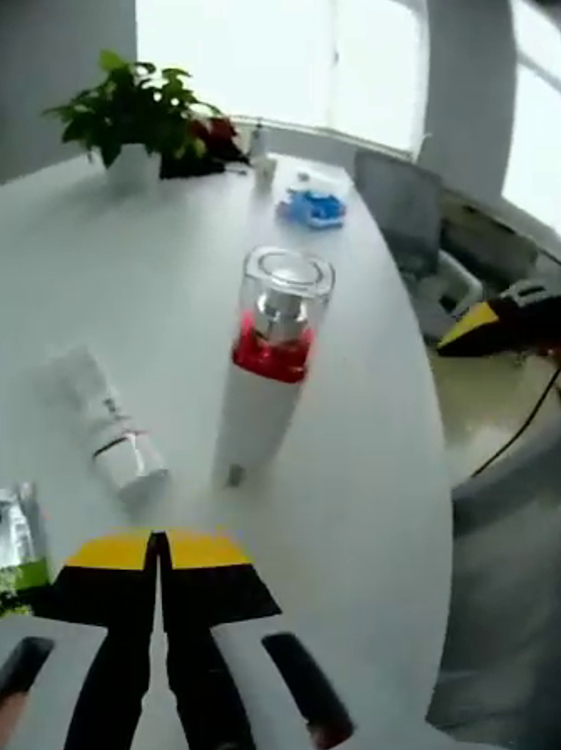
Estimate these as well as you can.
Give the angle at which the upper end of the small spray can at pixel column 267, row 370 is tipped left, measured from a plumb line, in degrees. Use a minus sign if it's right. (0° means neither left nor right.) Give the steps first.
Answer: Ends: upper column 292, row 251; lower column 234, row 487
Axis, lower to upper (right, down, forward): [0.22, -0.79, -0.57]
Up: [0.22, -0.71, -0.67]
Result: 1
